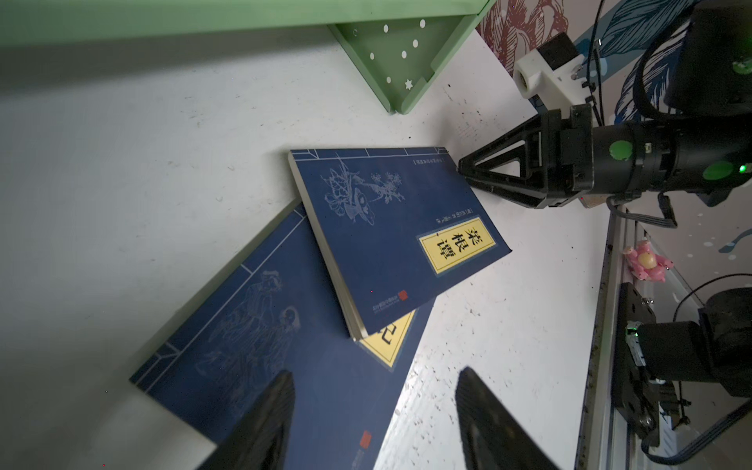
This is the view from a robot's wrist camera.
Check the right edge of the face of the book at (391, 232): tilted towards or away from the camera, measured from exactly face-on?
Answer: Away.
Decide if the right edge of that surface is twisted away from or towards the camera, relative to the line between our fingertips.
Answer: Away.
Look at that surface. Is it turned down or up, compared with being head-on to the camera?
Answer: Up.
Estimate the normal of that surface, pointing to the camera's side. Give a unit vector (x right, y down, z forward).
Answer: (0.47, -0.46, -0.75)
